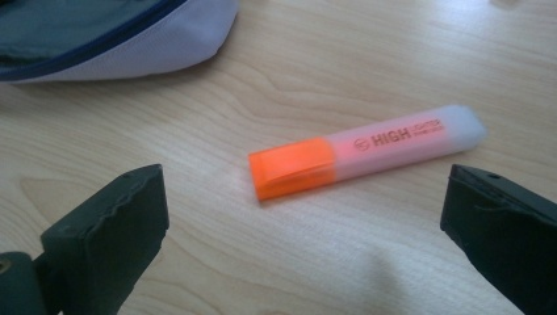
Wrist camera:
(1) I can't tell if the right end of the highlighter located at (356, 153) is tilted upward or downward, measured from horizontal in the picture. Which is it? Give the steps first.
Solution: Ends: right (482, 119); left (252, 181)
Result: upward
